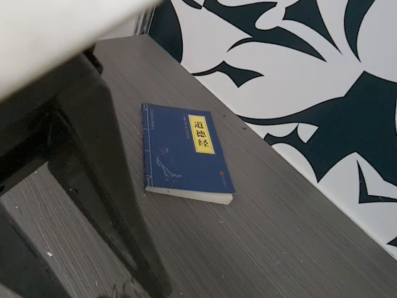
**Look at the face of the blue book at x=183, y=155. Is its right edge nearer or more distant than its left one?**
More distant

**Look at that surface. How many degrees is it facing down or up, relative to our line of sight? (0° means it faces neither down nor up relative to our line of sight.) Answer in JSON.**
{"direction": "up", "degrees": 46}

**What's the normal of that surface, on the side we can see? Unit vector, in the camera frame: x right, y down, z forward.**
(0.28, -0.71, -0.65)

